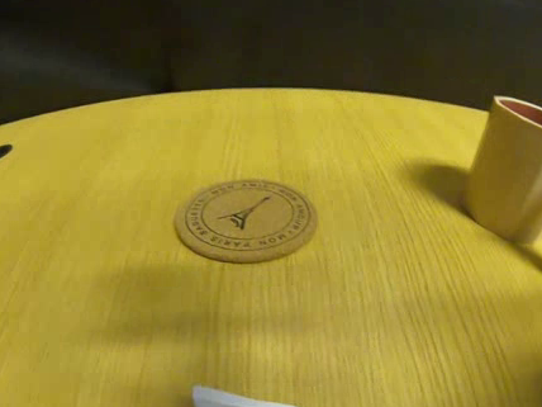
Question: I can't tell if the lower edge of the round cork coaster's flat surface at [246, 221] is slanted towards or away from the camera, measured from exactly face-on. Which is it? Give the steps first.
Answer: Normal (right, down, forward): x=0.02, y=-0.81, z=-0.59
Result: towards

